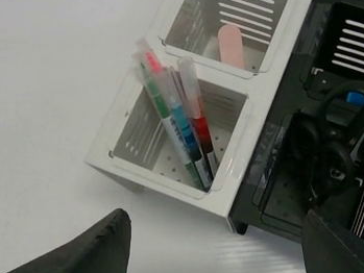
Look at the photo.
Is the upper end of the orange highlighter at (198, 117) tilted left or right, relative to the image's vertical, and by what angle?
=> Left by 16°.
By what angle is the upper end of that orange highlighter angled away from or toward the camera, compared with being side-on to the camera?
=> Toward the camera by 39°.
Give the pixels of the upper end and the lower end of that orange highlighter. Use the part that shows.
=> (182, 57) and (215, 175)
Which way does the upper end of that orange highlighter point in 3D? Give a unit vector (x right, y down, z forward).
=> [-0.24, -0.73, -0.64]
